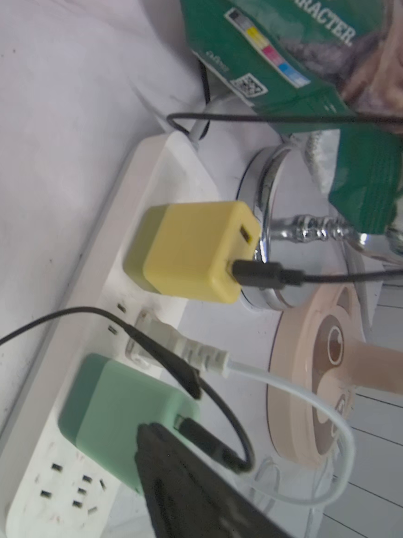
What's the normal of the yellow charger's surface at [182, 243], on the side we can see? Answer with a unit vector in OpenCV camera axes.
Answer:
x=-0.34, y=-0.48, z=-0.81
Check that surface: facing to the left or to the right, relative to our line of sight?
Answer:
To the left.
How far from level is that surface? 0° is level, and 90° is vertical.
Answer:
90 deg.
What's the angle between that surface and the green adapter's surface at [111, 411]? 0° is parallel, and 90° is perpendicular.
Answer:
5 deg.
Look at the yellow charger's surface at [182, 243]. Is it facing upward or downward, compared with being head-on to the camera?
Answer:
Upward.
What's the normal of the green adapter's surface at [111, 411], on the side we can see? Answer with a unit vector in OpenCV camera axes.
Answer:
x=-0.27, y=-0.46, z=-0.85
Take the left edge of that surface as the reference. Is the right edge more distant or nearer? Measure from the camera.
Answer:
Nearer.
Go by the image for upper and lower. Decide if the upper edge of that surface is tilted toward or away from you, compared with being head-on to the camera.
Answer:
Away from me.
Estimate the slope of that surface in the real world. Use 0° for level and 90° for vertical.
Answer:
85 deg.
